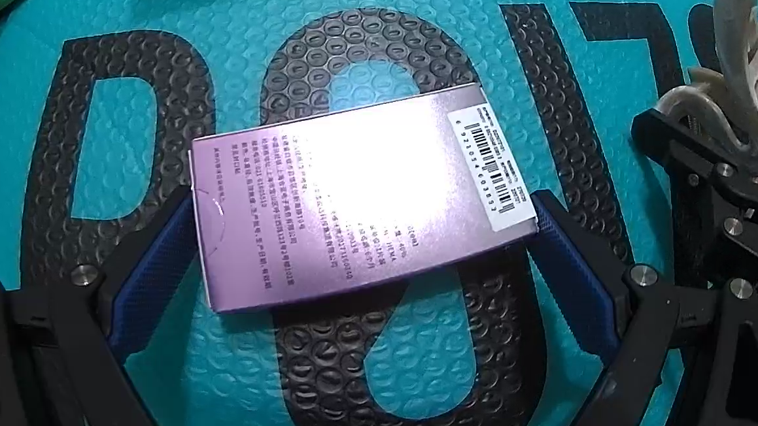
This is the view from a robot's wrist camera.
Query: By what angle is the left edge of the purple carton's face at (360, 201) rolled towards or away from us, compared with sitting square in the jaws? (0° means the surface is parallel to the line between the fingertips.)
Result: 1° towards us.
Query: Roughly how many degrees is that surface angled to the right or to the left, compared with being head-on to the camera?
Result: 2° to the right.
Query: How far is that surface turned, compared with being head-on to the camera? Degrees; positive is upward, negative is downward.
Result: 12
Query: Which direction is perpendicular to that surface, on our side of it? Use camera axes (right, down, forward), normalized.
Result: [0.08, -0.18, -0.98]
